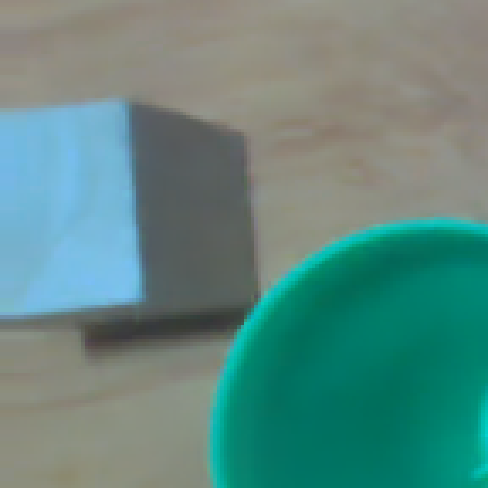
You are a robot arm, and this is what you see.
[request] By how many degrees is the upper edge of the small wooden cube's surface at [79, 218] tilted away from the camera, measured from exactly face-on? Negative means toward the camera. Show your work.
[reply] Normal (right, down, forward): (-0.47, -0.07, -0.88)
Result: 5
